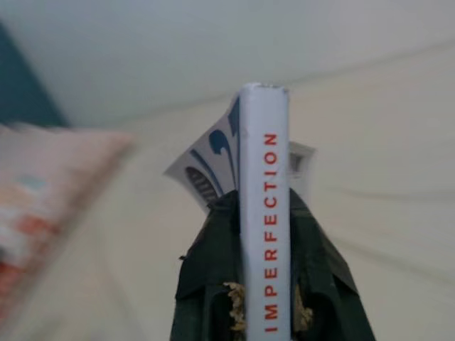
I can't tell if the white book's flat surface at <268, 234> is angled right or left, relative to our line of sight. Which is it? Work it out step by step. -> Normal (right, down, forward): x=0.15, y=-0.09, z=-0.98
Result: right
